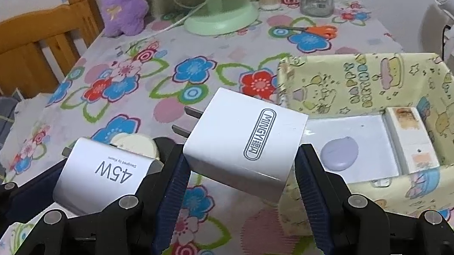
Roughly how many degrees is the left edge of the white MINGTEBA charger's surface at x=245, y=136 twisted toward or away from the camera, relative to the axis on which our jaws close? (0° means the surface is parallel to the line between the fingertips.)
1 degree away

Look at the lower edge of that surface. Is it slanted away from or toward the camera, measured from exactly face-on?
Toward

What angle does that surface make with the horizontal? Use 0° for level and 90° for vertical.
13 degrees

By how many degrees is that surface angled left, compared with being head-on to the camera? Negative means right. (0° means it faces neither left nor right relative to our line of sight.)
1

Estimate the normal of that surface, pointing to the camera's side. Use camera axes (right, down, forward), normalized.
x=-0.07, y=-0.51, z=-0.86

